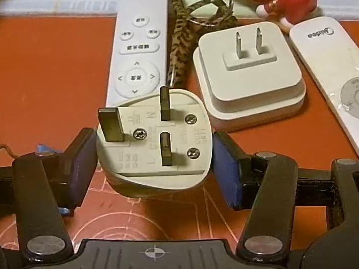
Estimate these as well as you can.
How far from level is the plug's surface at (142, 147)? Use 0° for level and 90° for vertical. 6 degrees
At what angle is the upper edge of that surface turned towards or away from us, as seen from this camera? 26 degrees away
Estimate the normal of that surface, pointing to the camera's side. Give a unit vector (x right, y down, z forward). x=-0.01, y=-0.47, z=-0.88
